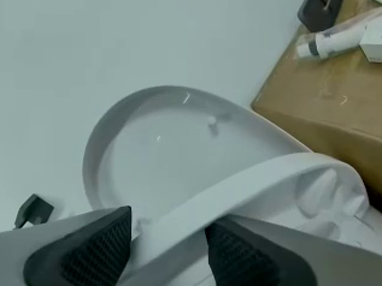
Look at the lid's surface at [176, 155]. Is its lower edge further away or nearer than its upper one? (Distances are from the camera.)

Further away.

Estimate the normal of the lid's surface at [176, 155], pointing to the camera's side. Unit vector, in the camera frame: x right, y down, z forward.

(0.04, 0.19, -0.98)

